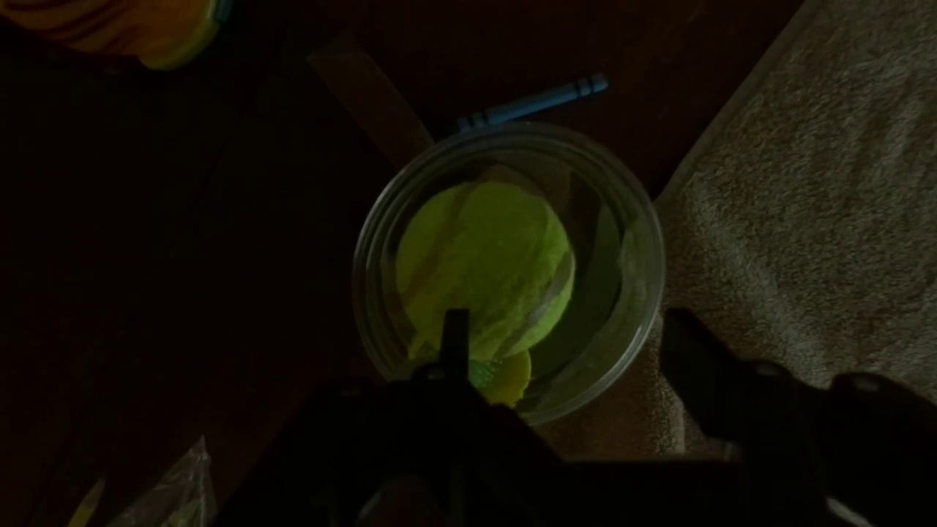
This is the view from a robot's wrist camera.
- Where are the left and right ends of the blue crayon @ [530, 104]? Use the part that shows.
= [457, 127] and [607, 81]
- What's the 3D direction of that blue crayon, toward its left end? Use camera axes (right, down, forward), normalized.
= x=-0.95, y=0.31, z=-0.07
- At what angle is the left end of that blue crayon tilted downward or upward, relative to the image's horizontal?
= Downward by 17°.
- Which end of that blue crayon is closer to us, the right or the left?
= The left end.
